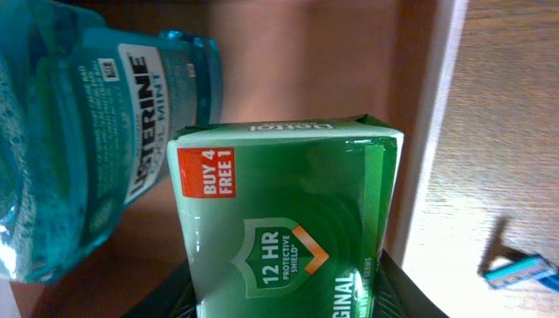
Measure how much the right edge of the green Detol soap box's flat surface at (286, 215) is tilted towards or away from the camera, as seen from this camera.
5° away from the camera

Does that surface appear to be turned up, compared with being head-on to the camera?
no

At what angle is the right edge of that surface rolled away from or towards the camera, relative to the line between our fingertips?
2° away from the camera

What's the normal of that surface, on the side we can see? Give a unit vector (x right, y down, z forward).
[0.05, 0.24, -0.97]

